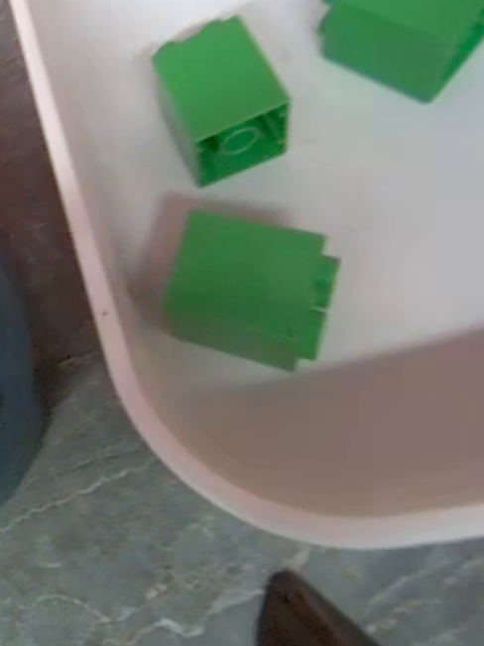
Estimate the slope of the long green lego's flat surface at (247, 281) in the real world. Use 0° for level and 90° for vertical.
0°

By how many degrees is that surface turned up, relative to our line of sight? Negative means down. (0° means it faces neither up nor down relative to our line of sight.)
20

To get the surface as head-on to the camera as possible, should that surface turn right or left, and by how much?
0°

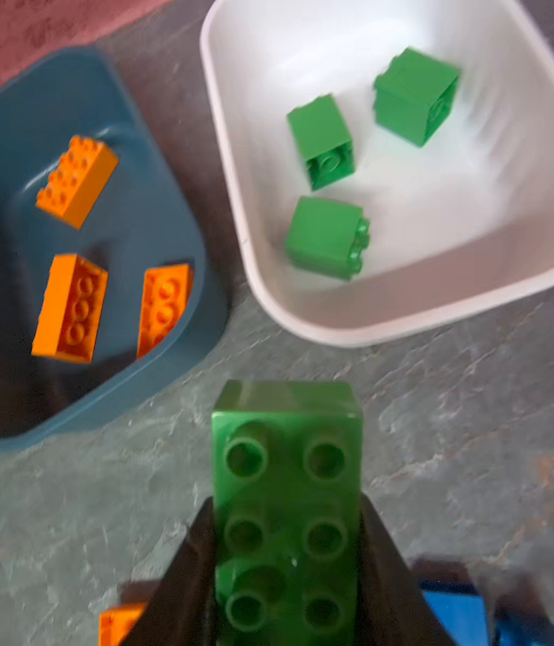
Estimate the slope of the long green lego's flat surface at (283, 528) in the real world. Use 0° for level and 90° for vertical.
26°

